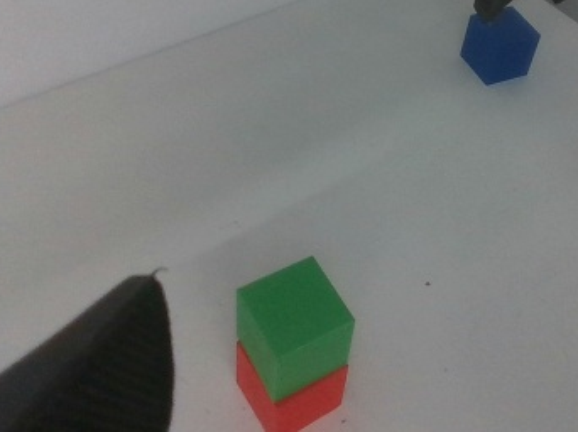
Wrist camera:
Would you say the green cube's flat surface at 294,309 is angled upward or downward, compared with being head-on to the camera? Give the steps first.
Normal (right, down, forward): x=0.03, y=-0.64, z=-0.77
Result: Up

